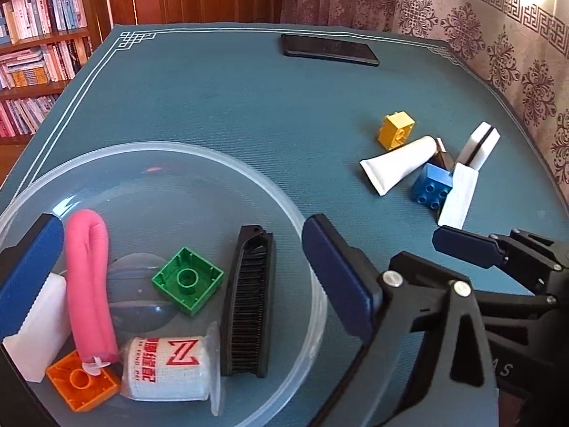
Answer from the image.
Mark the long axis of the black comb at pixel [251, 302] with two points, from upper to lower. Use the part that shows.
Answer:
[259, 225] and [239, 377]
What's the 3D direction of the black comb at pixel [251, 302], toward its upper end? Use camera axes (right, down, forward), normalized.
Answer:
[-0.01, -0.82, 0.57]
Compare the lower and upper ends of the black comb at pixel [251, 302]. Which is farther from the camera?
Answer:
Upper
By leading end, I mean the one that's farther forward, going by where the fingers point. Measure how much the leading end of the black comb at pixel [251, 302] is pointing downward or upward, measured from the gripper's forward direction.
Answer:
Up by 26 degrees
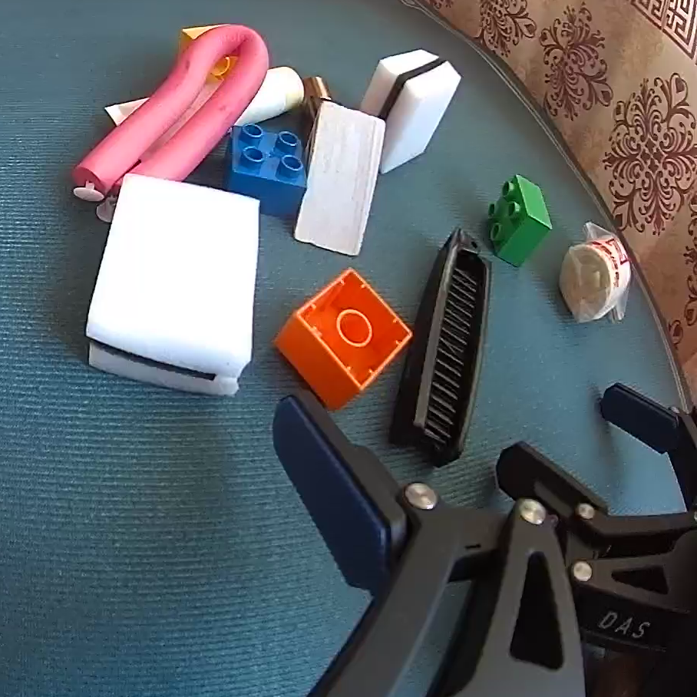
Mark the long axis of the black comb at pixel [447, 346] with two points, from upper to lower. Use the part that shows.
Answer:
[462, 228] and [417, 462]
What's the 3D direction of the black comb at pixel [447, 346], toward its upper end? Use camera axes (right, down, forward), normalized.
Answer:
[0.29, -0.76, 0.59]
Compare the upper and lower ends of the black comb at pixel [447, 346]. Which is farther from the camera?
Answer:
Upper
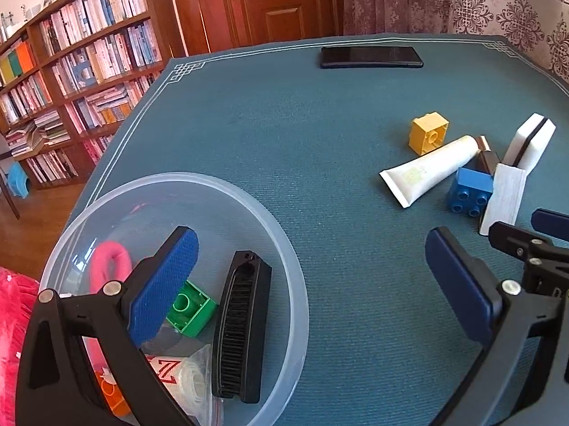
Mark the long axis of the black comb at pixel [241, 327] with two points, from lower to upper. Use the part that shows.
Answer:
[231, 400] and [253, 251]
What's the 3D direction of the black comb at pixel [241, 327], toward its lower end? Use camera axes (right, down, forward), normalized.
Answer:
[-0.11, 0.81, -0.57]
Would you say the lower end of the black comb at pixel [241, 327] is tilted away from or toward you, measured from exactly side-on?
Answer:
Toward
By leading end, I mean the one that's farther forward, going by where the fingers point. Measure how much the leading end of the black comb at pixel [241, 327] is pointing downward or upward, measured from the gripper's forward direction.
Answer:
Up by 26 degrees
